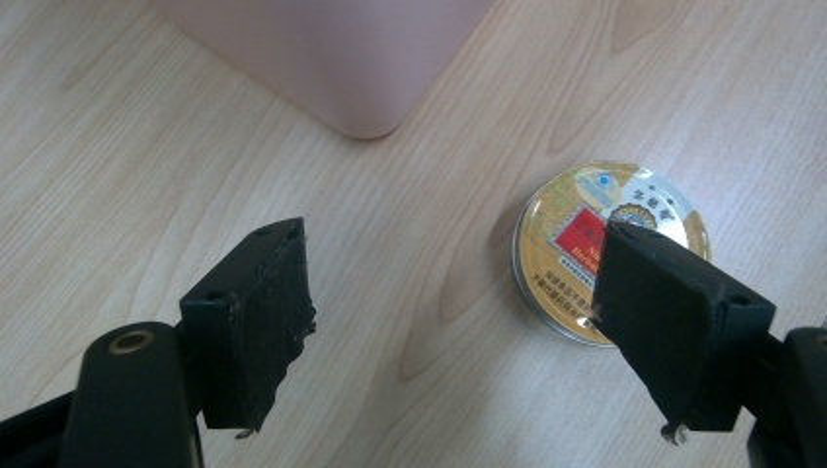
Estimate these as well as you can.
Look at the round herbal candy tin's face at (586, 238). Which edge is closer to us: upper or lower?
the lower edge

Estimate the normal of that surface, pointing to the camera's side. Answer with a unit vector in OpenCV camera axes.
x=-0.07, y=-0.20, z=-0.98

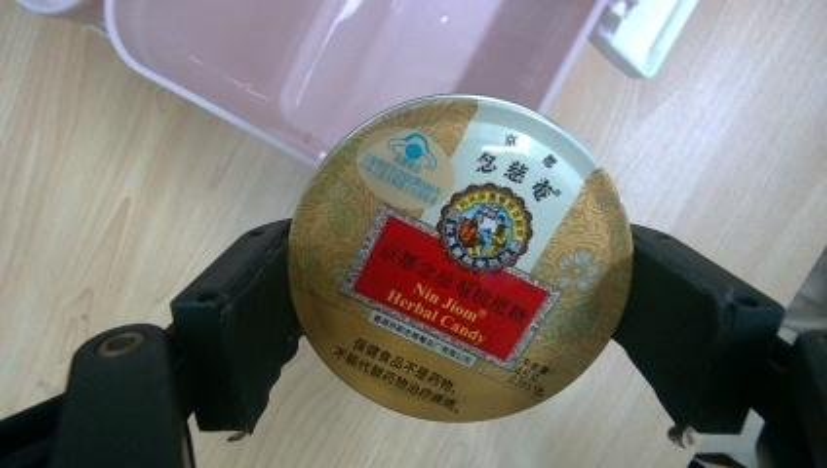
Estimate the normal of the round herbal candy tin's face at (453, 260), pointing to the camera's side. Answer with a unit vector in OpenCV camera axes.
x=-0.03, y=0.26, z=-0.96

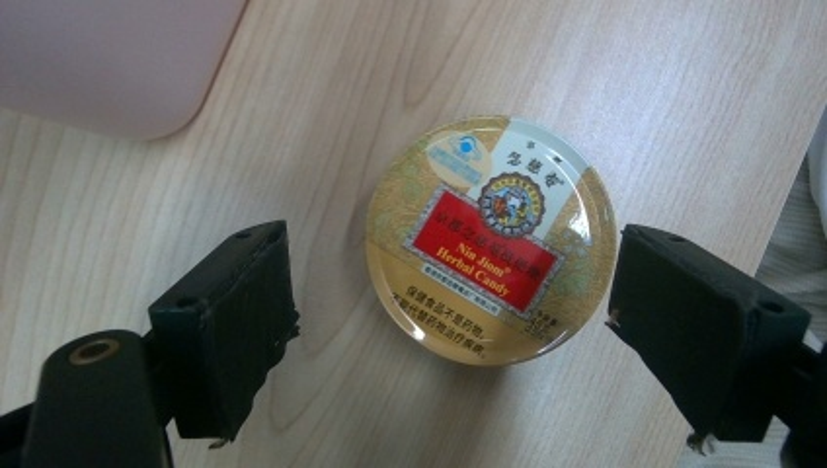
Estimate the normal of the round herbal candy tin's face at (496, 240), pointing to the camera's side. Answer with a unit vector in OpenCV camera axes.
x=-0.03, y=0.00, z=-1.00

